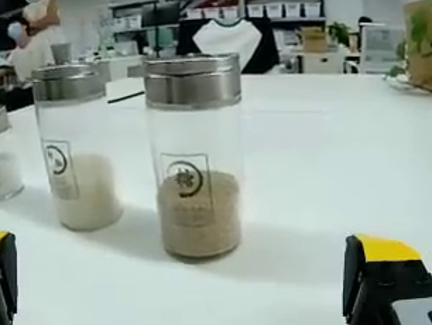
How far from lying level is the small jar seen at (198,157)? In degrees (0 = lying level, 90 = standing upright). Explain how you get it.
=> Ends: upper (192,56); lower (202,259)
Axis, lower to upper (right, down, forward): x=-0.03, y=-0.92, z=-0.40
Up: x=-0.04, y=-0.93, z=-0.38
Result: 89 degrees
